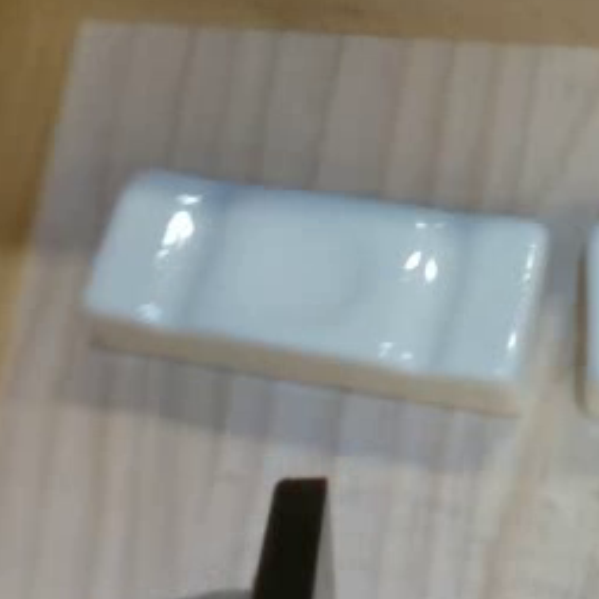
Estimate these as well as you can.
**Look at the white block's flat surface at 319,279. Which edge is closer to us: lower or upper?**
The lower edge

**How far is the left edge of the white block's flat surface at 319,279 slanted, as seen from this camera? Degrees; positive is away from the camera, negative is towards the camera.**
13

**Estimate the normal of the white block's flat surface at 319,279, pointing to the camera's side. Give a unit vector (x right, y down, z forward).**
(-0.22, -0.33, -0.92)

